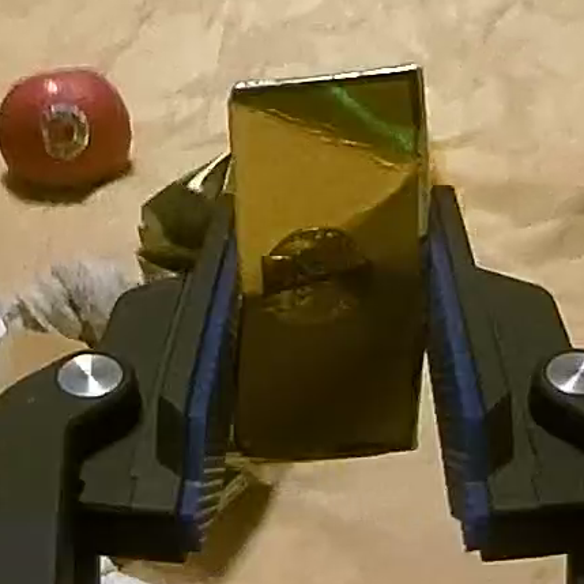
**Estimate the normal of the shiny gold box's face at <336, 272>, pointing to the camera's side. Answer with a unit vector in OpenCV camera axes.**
(-0.02, 0.14, -0.99)

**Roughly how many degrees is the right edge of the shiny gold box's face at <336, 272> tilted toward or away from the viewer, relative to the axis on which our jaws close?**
away from the viewer by 1 degree

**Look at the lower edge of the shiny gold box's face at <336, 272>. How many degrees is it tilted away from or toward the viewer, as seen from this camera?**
away from the viewer by 7 degrees

